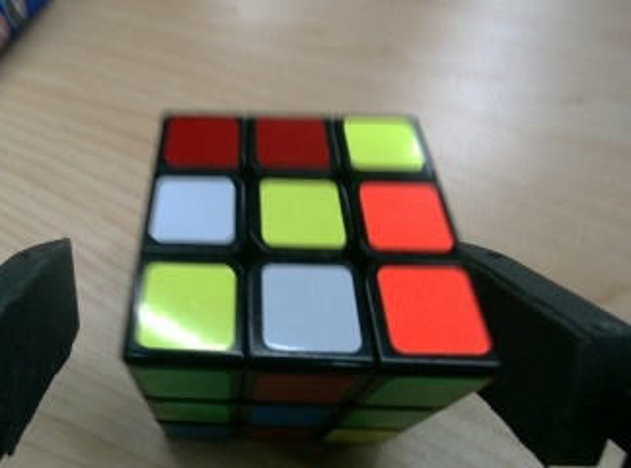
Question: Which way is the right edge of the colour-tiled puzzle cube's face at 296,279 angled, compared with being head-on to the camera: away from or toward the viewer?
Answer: away

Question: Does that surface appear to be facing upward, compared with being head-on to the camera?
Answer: yes

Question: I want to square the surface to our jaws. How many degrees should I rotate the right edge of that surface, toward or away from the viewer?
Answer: turn it away from the viewer by 1°

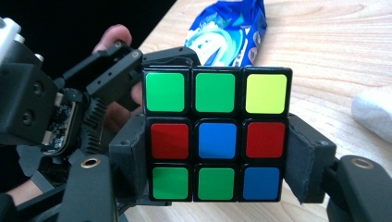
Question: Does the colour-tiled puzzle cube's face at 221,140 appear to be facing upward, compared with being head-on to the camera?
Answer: no

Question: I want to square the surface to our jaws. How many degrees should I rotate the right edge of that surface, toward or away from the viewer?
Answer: turn it toward the viewer by 2°

